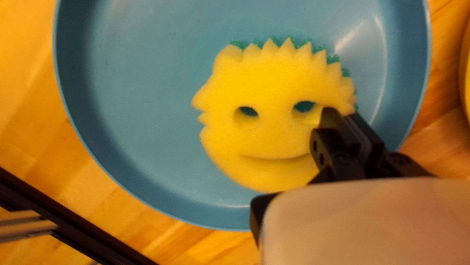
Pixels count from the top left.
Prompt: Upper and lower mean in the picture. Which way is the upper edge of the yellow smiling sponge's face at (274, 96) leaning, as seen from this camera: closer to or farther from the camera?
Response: Closer.

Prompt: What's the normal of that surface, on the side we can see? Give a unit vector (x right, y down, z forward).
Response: x=-0.11, y=0.49, z=-0.87

